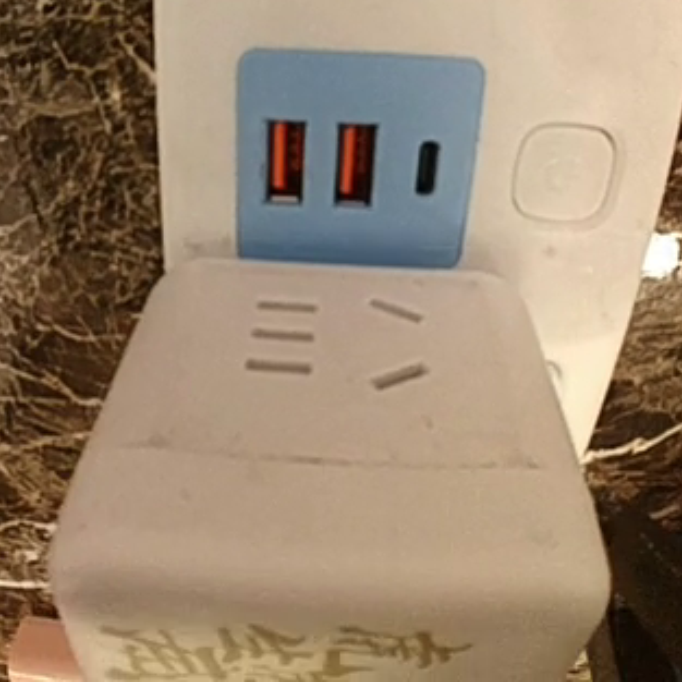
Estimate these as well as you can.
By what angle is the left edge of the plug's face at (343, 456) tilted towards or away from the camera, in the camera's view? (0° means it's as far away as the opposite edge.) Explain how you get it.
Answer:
Normal (right, down, forward): x=0.06, y=-0.80, z=-0.60
Result: towards the camera by 5°
